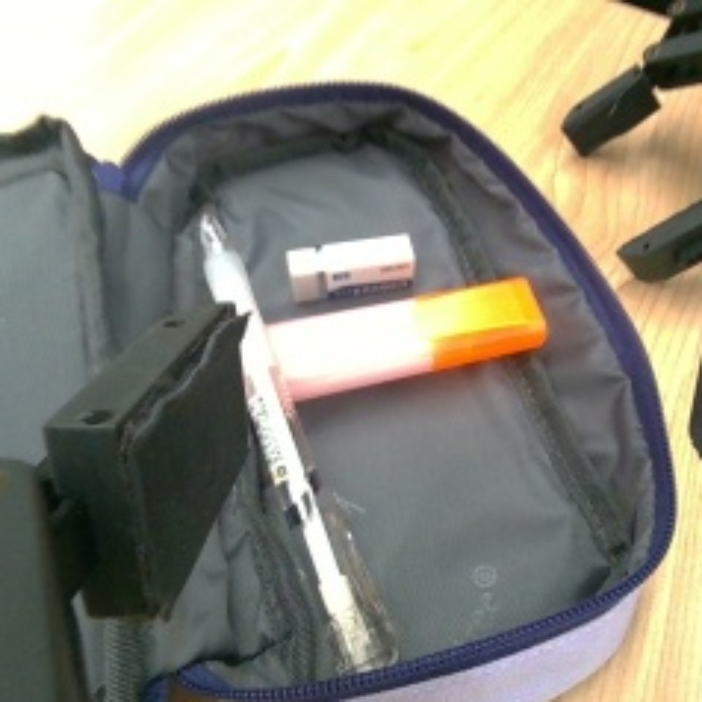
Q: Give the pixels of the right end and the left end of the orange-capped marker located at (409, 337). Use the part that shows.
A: (542, 313) and (274, 362)
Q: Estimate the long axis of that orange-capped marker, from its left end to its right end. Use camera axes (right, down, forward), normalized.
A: x=0.98, y=-0.18, z=0.08
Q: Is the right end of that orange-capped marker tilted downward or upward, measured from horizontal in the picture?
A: up
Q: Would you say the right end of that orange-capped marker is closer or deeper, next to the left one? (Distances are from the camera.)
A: deeper
